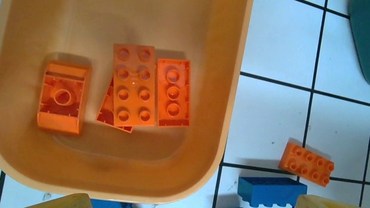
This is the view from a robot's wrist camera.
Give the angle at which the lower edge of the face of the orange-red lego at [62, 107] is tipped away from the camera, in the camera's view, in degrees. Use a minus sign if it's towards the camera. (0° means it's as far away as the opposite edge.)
-5

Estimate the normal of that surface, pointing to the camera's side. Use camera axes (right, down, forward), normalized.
[0.20, -0.11, -0.97]

